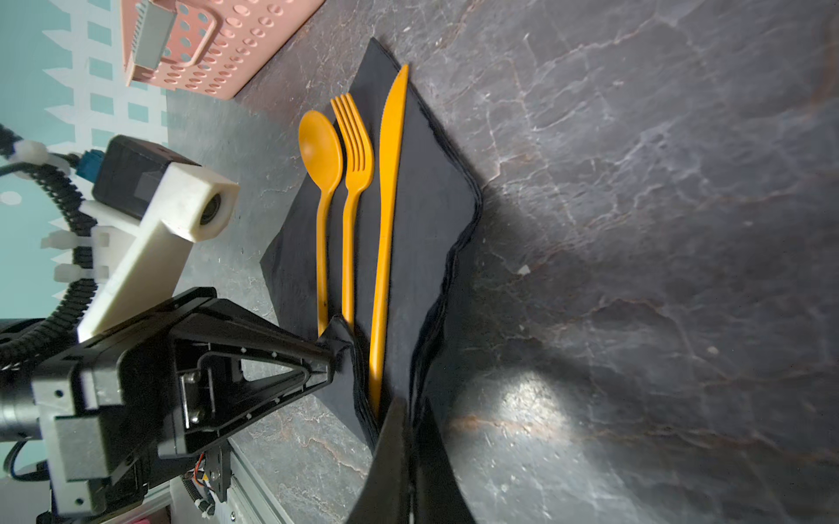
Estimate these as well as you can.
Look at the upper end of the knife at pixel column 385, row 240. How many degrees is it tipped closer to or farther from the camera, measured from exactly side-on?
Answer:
4 deg closer to the camera.
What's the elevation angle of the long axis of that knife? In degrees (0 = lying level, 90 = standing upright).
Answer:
1 deg.
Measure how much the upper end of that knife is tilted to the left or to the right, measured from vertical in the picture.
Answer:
4 deg to the right.
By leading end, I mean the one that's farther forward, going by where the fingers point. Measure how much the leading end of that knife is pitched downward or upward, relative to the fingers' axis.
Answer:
68 deg upward.
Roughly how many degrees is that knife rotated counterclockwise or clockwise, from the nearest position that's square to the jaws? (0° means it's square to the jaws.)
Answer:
5 deg clockwise.
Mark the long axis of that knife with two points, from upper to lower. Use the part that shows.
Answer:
column 397, row 63 and column 374, row 410
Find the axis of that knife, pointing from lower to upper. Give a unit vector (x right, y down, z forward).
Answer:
x=0.08, y=-0.99, z=-0.11
